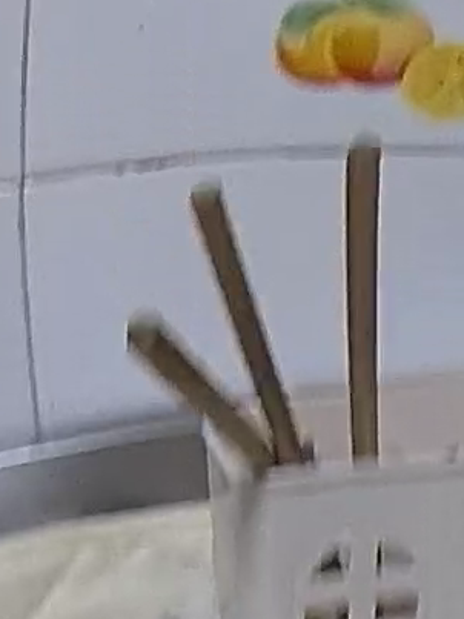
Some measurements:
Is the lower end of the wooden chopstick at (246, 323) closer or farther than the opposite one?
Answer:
farther
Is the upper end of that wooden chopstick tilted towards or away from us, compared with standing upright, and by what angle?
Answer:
towards us by 25 degrees
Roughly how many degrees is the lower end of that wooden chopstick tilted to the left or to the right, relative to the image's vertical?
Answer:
to the right by 18 degrees
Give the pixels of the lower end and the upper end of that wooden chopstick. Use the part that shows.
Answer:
(294, 462) and (201, 184)
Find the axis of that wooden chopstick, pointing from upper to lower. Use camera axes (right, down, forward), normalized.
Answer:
(0.28, 0.76, 0.59)
